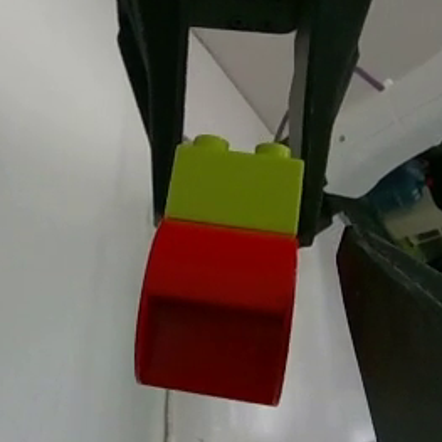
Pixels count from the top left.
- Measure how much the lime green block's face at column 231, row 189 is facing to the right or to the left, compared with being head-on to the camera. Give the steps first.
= Normal (right, down, forward): [0.06, -0.25, -0.97]
Result: right by 4°
